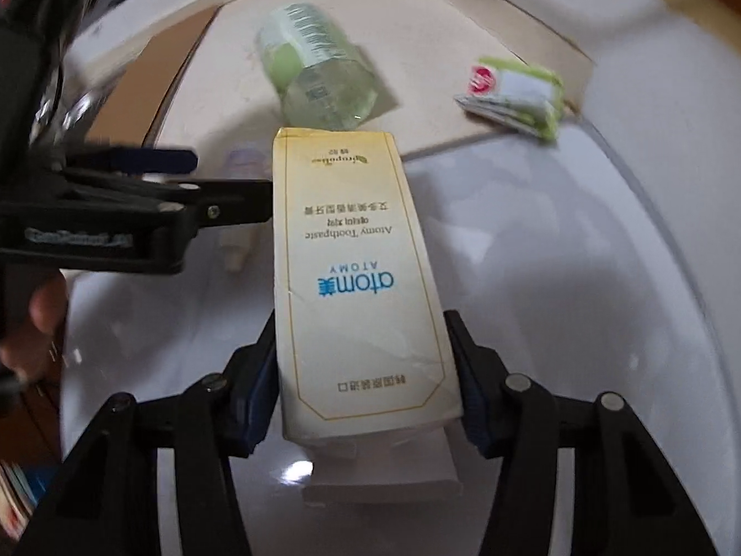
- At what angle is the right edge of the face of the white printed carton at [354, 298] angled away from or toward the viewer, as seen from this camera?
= Away by 2 deg
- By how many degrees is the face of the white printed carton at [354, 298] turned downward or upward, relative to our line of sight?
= Up by 21 deg
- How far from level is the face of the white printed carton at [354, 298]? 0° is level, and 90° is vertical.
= 14 deg
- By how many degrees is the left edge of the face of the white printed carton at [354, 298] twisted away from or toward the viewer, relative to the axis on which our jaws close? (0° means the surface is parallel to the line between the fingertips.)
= Toward by 3 deg
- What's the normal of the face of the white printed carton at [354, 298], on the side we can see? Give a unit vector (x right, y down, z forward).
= [0.07, -0.41, -0.91]
